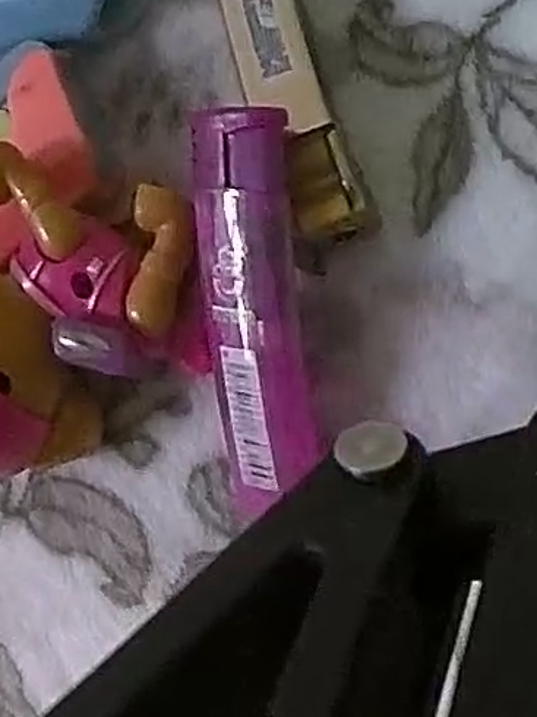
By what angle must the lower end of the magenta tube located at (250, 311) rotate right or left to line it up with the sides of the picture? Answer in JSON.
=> {"turn": "left", "degrees": 7}
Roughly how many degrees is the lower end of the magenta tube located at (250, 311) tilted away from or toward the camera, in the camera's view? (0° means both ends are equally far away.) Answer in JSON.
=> {"direction": "away", "degrees": 9}
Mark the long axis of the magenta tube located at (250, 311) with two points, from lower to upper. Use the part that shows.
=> (284, 514) and (236, 105)
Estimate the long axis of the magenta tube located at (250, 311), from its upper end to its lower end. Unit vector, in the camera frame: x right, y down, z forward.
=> x=0.09, y=0.97, z=0.21
